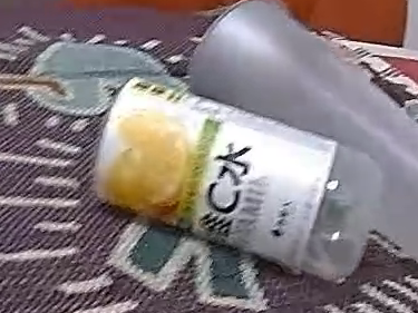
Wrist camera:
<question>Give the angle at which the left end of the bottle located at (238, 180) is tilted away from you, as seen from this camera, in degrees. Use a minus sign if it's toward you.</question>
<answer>2</answer>
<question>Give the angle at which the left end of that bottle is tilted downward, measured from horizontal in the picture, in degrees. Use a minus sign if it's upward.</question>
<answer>-23</answer>
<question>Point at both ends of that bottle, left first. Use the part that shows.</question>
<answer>(104, 125) and (369, 238)</answer>
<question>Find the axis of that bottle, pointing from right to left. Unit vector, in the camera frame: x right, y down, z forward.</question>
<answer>x=-0.92, y=-0.37, z=0.08</answer>
